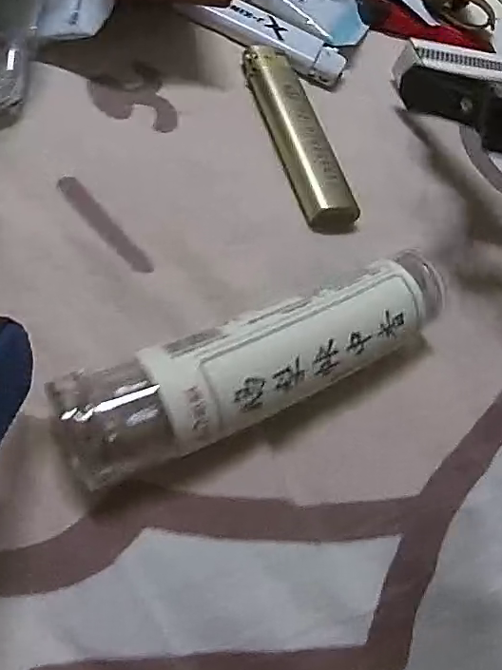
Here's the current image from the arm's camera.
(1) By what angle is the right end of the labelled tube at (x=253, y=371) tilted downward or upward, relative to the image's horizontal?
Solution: 24 degrees upward
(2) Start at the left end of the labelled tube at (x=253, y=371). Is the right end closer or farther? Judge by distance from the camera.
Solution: farther
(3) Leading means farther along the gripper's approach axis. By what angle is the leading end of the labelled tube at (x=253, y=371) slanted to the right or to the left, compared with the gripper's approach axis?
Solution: 55 degrees to the right
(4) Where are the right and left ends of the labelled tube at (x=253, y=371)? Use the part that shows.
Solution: (x=442, y=279) and (x=58, y=447)
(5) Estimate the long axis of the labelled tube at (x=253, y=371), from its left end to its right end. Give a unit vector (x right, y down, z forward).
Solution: [0.83, -0.35, 0.43]
